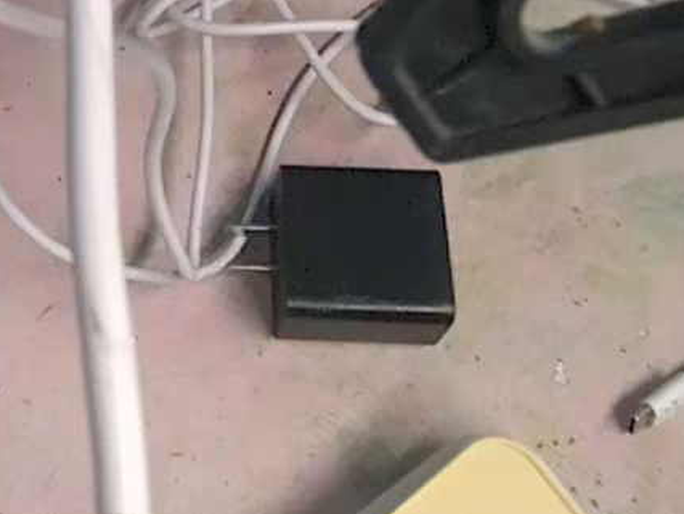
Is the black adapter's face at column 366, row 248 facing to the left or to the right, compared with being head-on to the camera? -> right
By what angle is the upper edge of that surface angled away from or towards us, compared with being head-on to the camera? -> 23° away
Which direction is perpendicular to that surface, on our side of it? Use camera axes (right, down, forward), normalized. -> x=0.17, y=-0.37, z=-0.91
